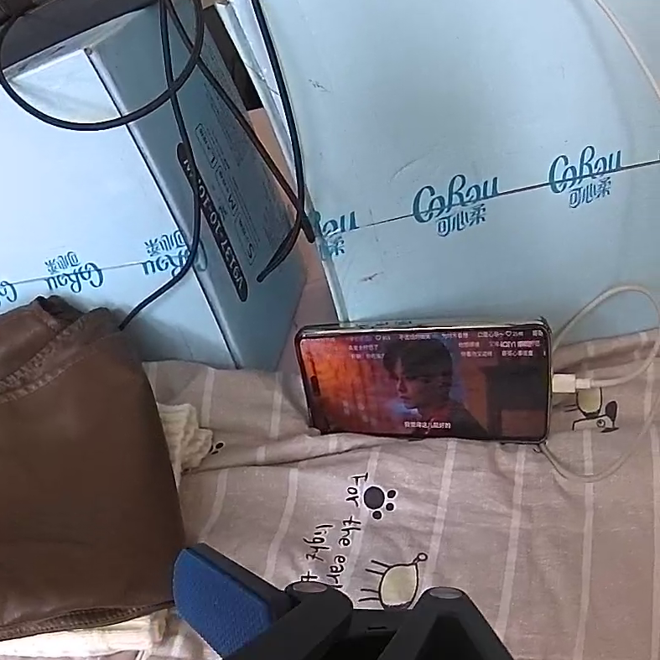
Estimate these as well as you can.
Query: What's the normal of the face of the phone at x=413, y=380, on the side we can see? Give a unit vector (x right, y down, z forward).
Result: (-0.25, 0.40, -0.88)
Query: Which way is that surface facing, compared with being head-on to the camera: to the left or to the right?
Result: To the left
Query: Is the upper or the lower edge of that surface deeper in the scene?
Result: The lower edge
